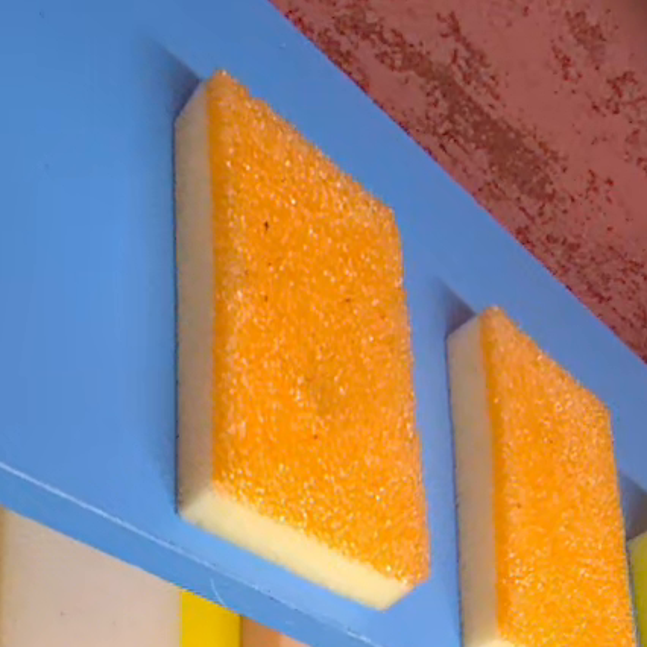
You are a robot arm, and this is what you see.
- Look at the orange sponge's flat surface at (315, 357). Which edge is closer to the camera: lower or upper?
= lower
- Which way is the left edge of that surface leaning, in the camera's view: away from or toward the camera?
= toward
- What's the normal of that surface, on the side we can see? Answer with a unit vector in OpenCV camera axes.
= x=0.66, y=-0.53, z=-0.53
